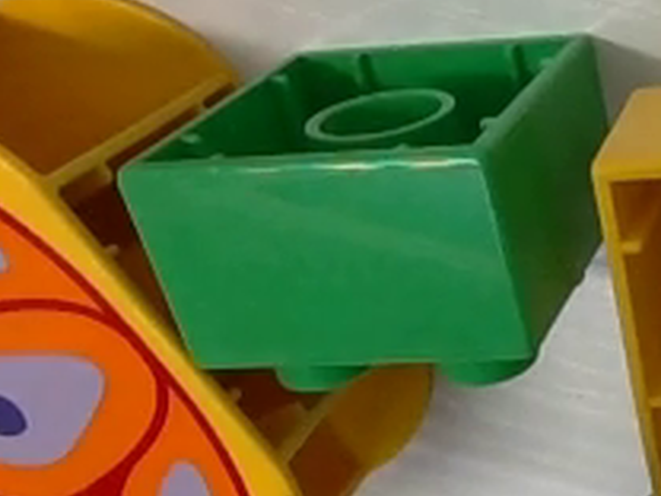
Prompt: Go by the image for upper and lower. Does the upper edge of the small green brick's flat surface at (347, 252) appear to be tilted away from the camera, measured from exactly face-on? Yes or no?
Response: No.

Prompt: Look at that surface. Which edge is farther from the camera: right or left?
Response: Left.

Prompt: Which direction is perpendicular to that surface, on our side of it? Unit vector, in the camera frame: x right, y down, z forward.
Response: x=-0.40, y=0.43, z=-0.81

